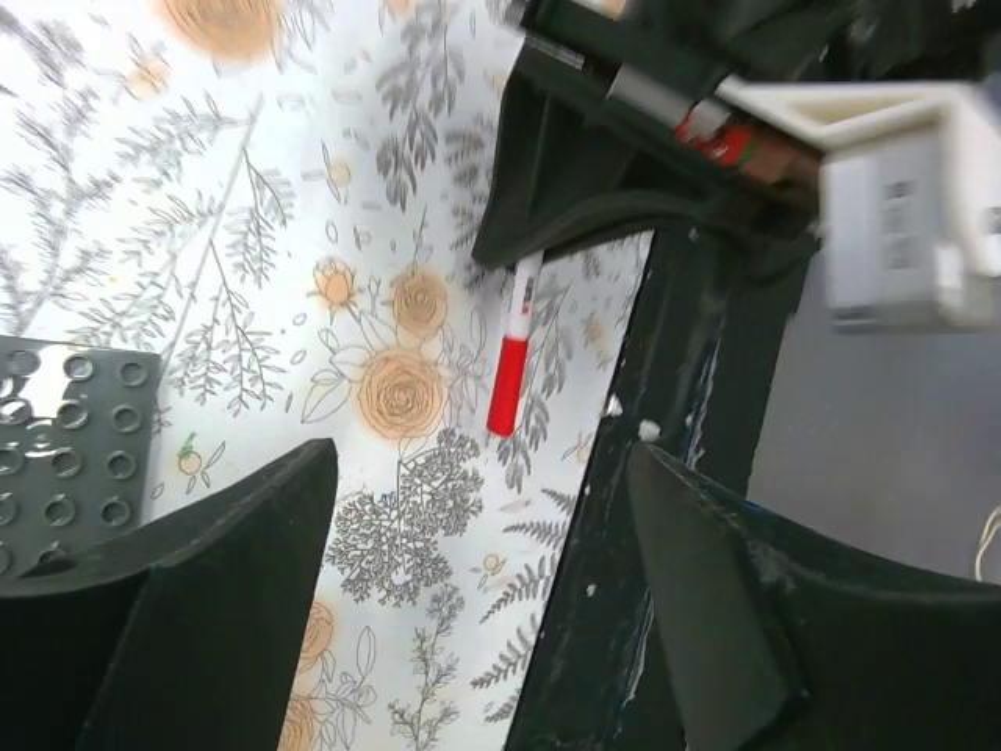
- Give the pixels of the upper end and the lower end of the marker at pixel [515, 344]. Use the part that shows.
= [531, 250] and [499, 436]
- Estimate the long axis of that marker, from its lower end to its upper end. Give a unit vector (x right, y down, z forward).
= [0.16, -0.97, -0.19]
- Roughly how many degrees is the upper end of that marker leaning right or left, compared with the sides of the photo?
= Right by 10°
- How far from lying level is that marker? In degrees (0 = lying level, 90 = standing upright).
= 16°
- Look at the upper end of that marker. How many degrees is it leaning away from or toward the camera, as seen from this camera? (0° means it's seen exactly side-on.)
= Toward by 8°
